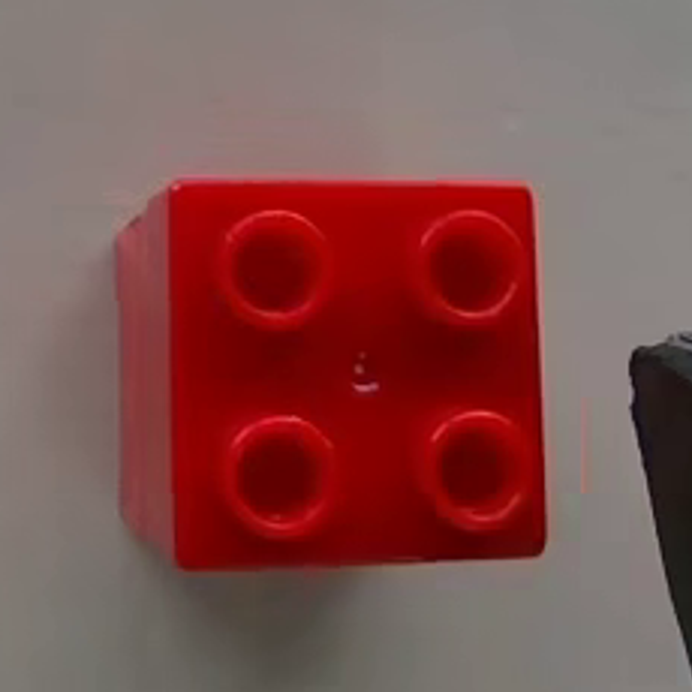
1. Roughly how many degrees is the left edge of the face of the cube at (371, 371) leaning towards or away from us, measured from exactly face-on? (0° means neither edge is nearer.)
18° towards us
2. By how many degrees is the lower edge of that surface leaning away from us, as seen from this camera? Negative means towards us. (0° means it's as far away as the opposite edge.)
1
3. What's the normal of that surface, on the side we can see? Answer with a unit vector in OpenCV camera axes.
(0.28, 0.00, -0.96)
